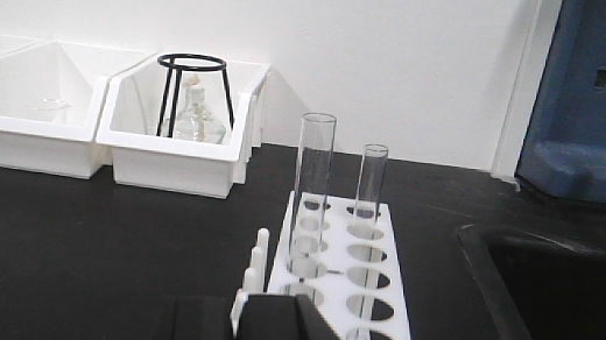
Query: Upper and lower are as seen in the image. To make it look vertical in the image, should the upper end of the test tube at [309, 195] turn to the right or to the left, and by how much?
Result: Turn it left by 4°.
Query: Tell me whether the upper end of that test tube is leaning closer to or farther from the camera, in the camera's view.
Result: Closer.
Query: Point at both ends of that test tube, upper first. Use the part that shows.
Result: [316, 113] and [303, 278]
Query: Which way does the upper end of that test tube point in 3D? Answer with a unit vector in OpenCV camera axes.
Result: x=0.06, y=-0.89, z=-0.46
